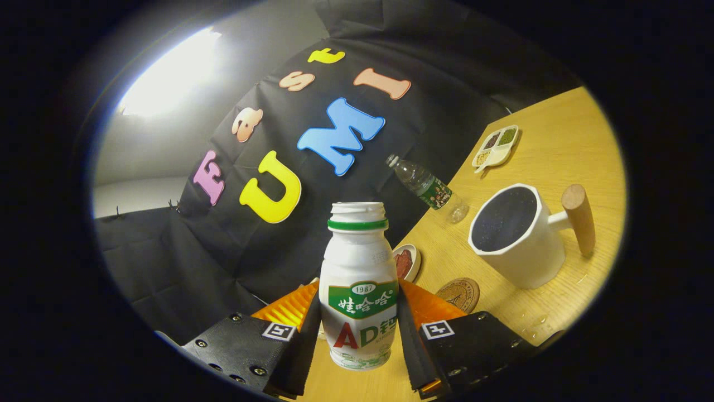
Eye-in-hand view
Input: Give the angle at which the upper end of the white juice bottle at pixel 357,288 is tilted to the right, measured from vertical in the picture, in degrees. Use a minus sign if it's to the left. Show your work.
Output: Ends: upper 354,202; lower 362,370
Result: -3
